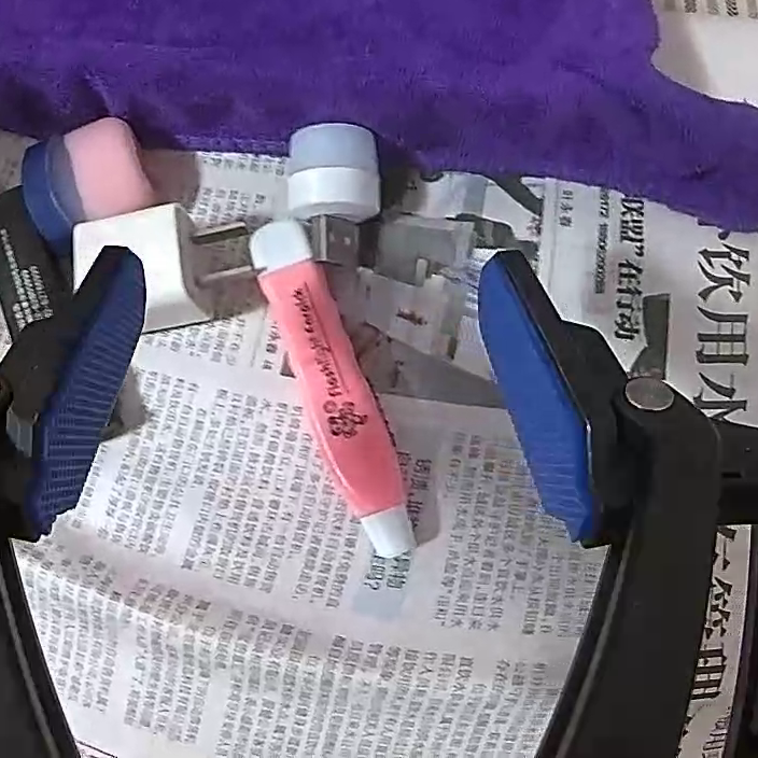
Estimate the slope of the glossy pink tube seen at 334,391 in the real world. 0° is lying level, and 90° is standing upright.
0°
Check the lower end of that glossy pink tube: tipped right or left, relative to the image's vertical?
right
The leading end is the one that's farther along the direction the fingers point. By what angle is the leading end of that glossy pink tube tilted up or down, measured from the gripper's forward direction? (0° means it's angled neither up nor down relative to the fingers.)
up by 38°
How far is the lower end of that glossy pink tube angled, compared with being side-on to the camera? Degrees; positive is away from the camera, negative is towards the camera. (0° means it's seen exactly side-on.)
-11
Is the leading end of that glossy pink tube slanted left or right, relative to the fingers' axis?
left
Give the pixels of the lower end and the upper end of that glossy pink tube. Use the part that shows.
399,556 and 272,223
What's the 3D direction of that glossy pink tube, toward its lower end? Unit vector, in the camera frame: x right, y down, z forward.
[0.36, 0.92, -0.17]
